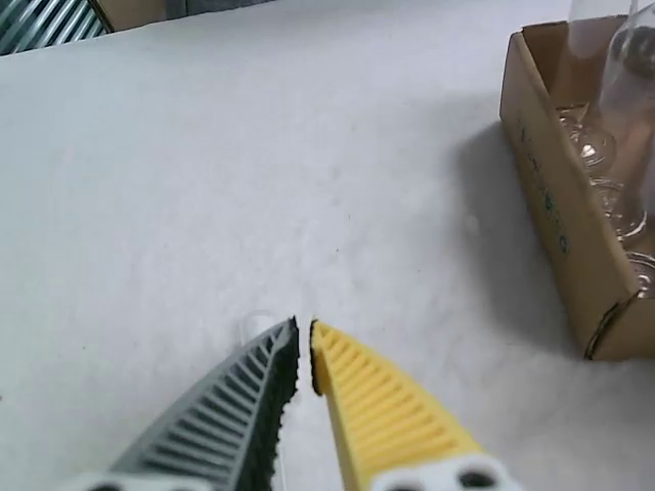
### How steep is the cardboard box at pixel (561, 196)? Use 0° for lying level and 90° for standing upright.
3°

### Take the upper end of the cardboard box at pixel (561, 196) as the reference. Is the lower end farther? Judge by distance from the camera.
No

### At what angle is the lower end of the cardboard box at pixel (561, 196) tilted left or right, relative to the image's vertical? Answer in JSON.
{"direction": "right", "degrees": 19}

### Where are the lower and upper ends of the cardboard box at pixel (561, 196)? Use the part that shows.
(618, 361) and (506, 36)

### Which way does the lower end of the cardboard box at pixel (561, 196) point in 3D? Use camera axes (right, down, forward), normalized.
[-0.02, 0.83, -0.56]

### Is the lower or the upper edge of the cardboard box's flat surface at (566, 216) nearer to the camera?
Upper

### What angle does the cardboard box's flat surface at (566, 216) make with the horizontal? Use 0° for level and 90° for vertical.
90°

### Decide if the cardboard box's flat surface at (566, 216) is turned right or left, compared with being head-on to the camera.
Left

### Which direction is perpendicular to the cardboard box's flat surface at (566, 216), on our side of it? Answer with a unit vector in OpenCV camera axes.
[-0.99, 0.09, 0.11]

